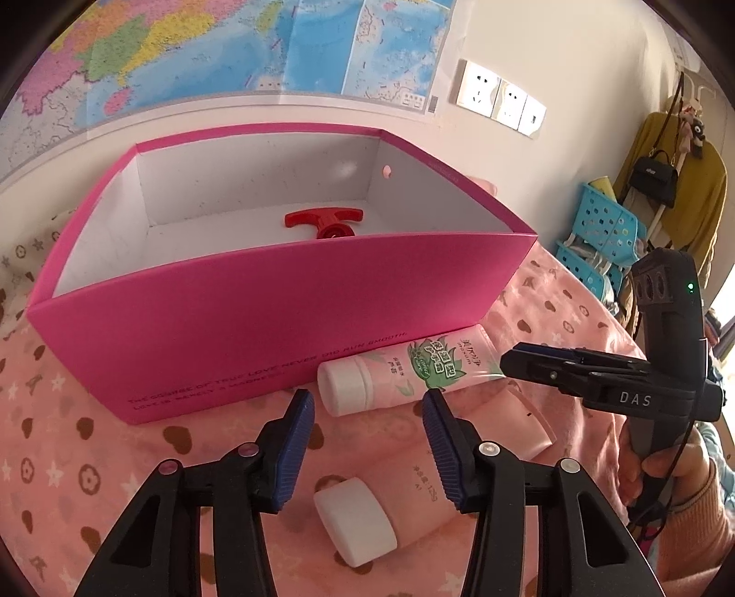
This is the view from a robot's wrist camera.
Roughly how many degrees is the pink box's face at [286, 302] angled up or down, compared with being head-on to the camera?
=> 46 degrees down
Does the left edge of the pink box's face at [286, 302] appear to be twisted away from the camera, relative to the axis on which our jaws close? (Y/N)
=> N
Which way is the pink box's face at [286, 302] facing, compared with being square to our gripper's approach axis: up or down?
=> down
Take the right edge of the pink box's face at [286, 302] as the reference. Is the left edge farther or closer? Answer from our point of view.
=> closer
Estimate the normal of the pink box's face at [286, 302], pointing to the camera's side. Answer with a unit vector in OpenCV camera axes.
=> (0.43, 0.68, -0.59)
